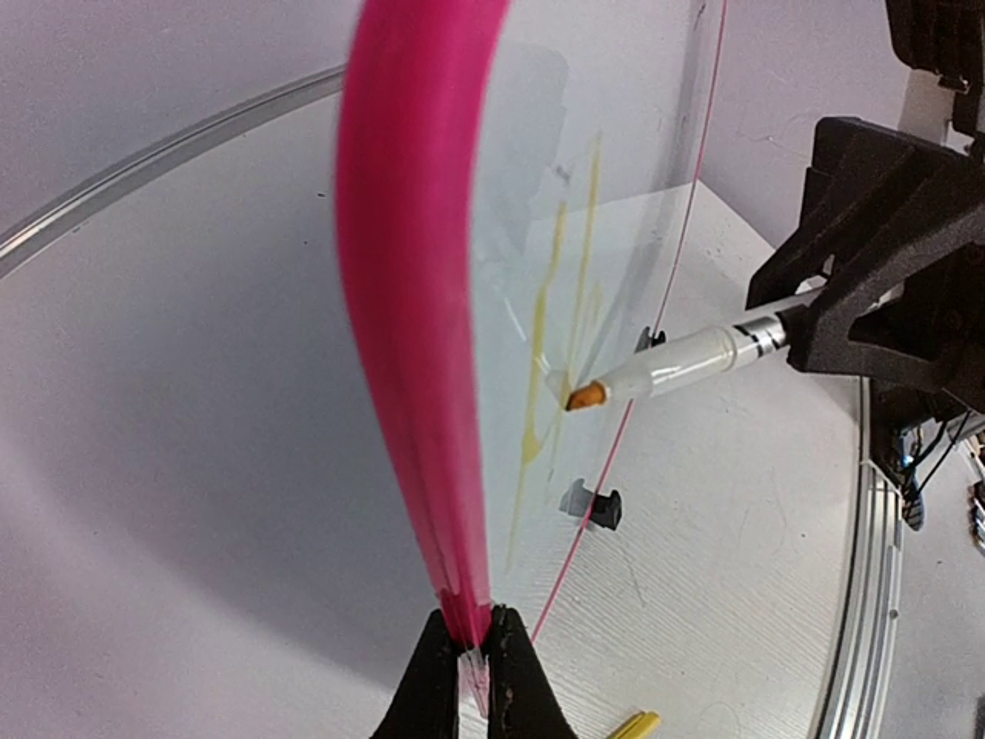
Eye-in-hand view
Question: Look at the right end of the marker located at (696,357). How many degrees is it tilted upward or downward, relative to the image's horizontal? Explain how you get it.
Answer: Ends: right (825,304); left (566,407)
Result: 22 deg up

